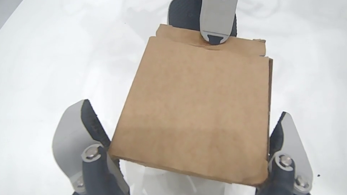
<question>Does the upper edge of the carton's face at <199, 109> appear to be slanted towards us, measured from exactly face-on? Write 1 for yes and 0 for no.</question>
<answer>0</answer>
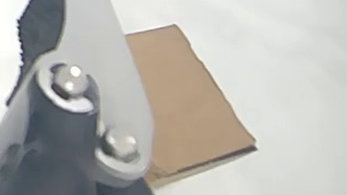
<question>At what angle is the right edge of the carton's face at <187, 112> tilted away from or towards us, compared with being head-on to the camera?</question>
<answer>away by 36°</answer>
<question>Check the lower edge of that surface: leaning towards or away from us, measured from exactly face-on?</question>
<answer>towards</answer>
